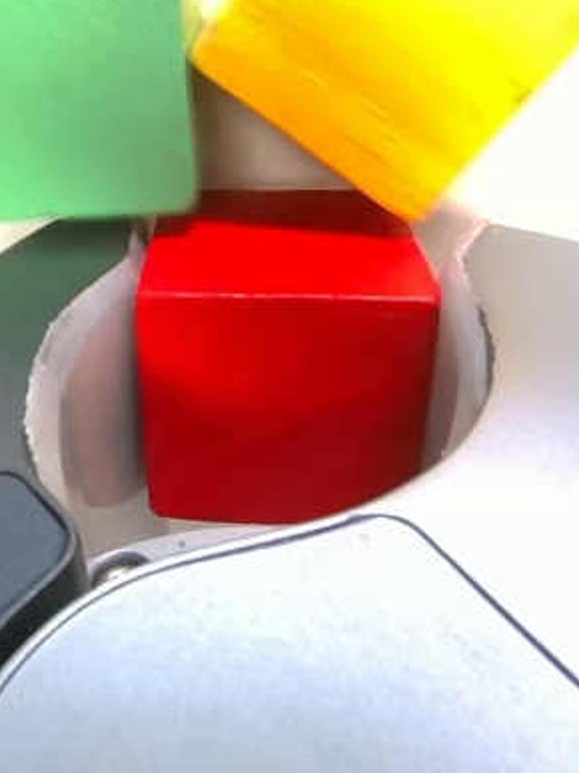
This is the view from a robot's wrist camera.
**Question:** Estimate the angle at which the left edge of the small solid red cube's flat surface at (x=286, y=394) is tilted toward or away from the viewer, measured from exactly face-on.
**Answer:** Toward the viewer by 3°.

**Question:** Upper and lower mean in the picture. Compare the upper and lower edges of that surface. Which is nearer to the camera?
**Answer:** The upper edge.

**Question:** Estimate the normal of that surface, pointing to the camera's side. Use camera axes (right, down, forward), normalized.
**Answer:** [0.05, 0.52, -0.85]

